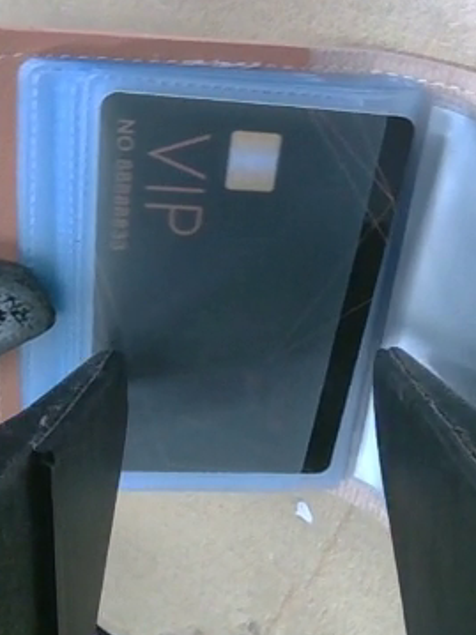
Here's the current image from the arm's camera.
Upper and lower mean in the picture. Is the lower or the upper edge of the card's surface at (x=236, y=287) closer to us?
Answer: The upper edge.
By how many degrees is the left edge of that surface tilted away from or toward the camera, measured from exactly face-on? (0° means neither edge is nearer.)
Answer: 7 deg toward the camera.
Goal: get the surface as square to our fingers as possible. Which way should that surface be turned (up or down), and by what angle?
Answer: Turn it 22 deg down.
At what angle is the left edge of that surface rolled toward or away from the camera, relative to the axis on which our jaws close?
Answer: 7 deg toward the camera.
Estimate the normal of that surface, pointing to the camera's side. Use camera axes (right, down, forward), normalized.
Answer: [0.11, 0.51, -0.85]
